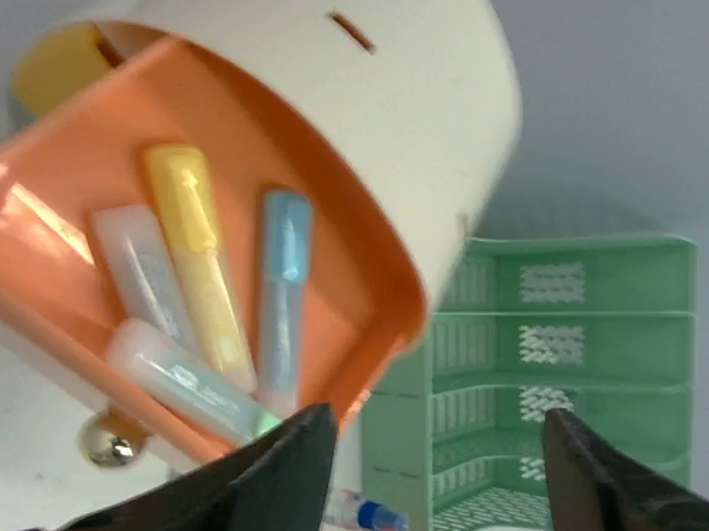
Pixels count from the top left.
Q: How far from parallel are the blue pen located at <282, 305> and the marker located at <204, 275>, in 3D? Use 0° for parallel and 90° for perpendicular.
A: 19 degrees
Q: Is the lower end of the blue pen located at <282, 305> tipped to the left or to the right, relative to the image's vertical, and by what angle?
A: to the left by 4 degrees
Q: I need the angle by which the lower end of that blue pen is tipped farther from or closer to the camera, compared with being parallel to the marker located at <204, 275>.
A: closer to the camera by 10 degrees
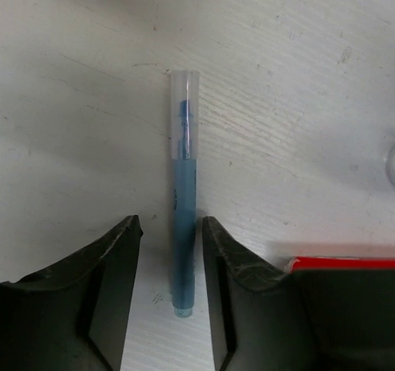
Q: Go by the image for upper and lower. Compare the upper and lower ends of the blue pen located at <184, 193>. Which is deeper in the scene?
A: the lower end
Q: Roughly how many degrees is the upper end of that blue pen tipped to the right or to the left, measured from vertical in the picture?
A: 0 degrees
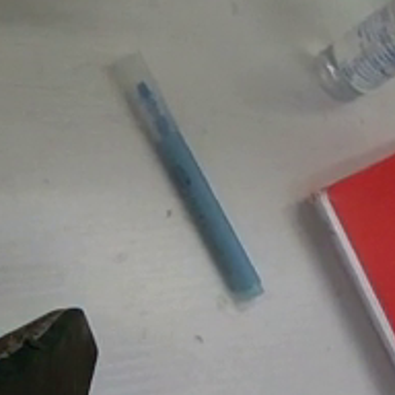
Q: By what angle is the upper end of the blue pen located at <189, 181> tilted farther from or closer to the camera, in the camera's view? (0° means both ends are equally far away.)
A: farther from the camera by 6 degrees
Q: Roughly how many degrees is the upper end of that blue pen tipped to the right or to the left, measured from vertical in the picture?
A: to the left by 28 degrees
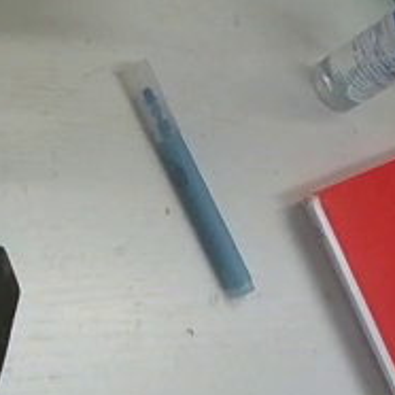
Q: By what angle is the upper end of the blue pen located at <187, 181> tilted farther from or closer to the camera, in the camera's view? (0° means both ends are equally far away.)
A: farther from the camera by 8 degrees
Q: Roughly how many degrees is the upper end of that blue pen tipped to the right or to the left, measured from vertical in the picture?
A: to the left by 26 degrees
